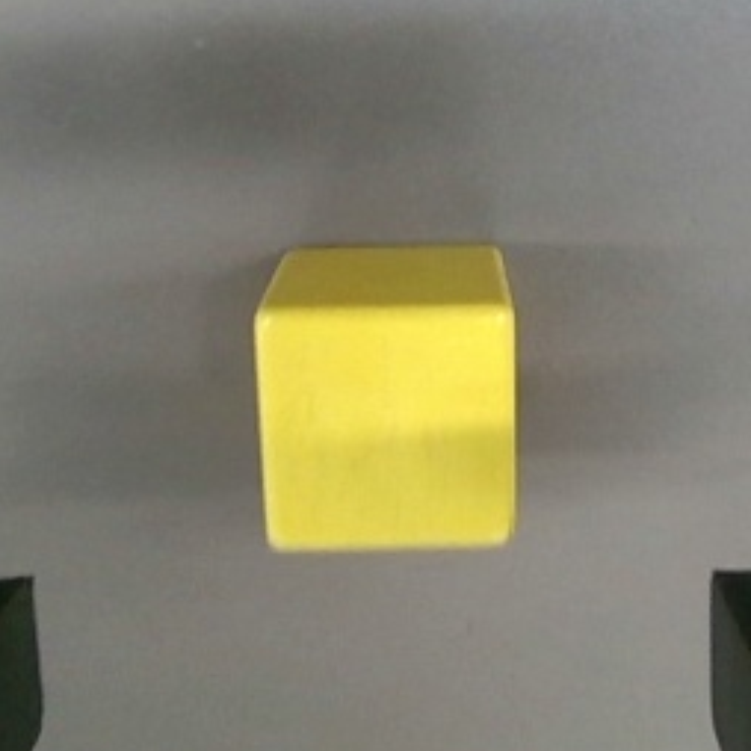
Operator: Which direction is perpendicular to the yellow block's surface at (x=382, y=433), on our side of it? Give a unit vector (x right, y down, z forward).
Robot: [-0.10, 0.31, -0.95]
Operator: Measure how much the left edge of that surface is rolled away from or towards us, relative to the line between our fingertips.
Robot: Away by 3°.
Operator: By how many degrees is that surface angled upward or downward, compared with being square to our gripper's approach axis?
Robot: Down by 2°.
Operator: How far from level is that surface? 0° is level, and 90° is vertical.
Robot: 4°.
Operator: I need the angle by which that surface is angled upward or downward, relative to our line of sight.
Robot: Down by 21°.
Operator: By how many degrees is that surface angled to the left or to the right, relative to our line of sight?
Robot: Left by 6°.
